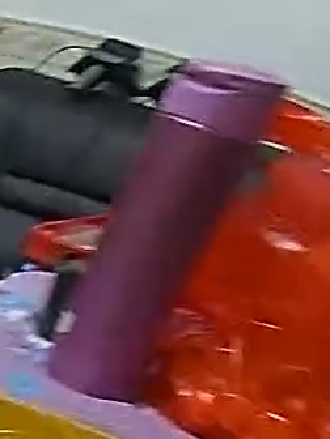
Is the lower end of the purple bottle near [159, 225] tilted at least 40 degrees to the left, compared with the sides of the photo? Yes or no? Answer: no
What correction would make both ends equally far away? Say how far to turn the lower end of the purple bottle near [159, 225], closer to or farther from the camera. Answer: turn it 3 degrees closer to the camera
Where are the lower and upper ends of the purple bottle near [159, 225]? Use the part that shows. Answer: [84, 393] and [243, 65]
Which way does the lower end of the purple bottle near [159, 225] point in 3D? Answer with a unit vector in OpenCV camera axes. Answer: [-0.40, 0.92, 0.04]
